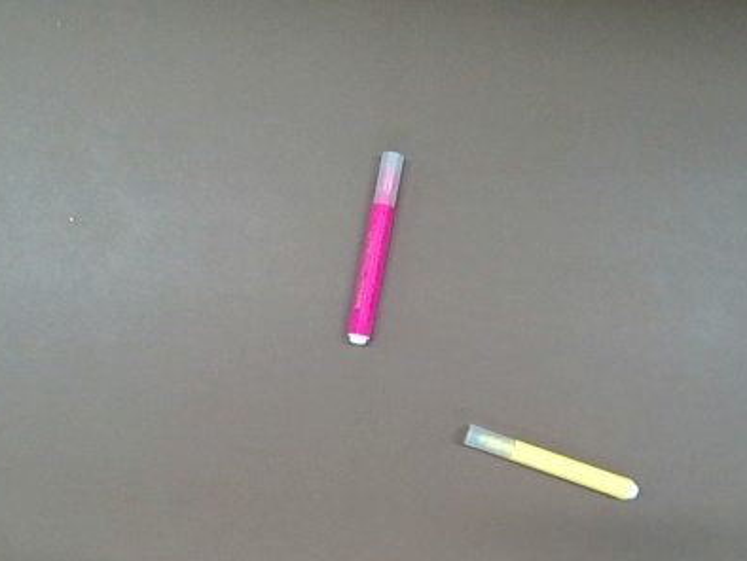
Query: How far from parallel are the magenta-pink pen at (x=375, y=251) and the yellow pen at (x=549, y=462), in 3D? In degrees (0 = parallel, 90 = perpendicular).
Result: 81°
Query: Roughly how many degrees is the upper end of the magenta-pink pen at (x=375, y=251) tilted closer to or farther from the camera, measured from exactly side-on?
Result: 7° farther from the camera
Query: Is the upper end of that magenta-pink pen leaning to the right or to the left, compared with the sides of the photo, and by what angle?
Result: 10° to the right
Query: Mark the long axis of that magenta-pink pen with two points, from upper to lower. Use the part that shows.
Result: (x=394, y=151) and (x=358, y=344)
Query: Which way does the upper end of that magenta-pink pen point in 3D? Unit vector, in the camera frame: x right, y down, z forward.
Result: (0.18, -0.98, 0.09)
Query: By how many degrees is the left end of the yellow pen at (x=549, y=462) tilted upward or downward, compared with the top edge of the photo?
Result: 19° upward
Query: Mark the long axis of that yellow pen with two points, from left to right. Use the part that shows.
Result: (x=466, y=434) and (x=638, y=493)
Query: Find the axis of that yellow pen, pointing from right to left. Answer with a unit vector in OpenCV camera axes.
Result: (-0.95, -0.32, 0.04)
